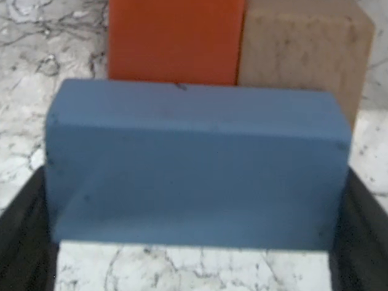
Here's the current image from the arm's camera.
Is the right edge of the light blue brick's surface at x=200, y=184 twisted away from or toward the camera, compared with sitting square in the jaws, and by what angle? toward by 1°
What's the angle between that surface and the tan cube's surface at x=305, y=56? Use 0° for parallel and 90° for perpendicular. 2°
